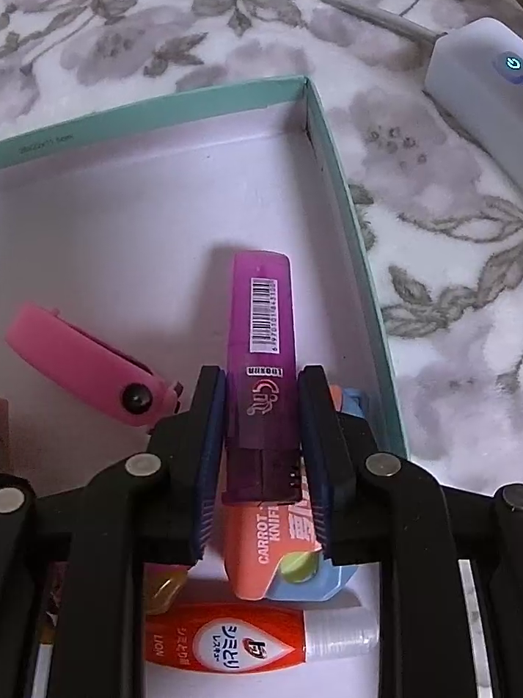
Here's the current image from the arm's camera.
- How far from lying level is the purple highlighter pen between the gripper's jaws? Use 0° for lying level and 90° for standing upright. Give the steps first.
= Ends: lower 264,504; upper 258,251
Axis, upper to lower (right, down, forward): (0.02, 0.93, -0.36)
Up: (-0.07, -0.19, -0.98)
Result: 10 degrees
